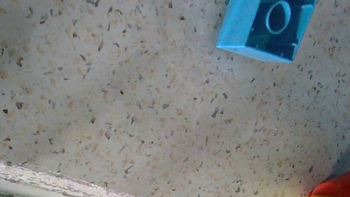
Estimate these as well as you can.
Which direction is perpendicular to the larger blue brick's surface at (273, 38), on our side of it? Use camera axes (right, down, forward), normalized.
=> [0.54, -0.01, -0.84]
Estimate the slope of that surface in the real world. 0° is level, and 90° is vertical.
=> 10°
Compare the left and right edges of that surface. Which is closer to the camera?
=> Left
